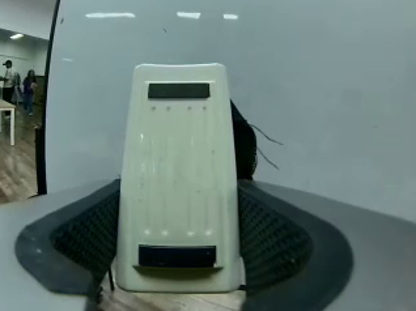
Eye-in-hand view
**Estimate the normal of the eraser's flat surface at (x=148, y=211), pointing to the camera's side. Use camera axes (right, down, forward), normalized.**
x=0.12, y=-0.11, z=-0.99

